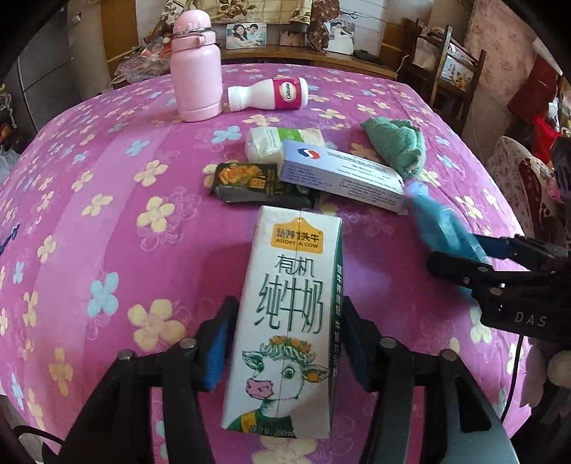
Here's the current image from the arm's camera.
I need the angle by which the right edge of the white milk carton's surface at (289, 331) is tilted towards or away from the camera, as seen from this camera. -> away by 4°
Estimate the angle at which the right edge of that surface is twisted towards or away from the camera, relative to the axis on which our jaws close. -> away by 2°
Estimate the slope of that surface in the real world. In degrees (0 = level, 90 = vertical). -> 2°
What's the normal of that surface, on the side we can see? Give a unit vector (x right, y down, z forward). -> [0.05, -0.55, -0.83]
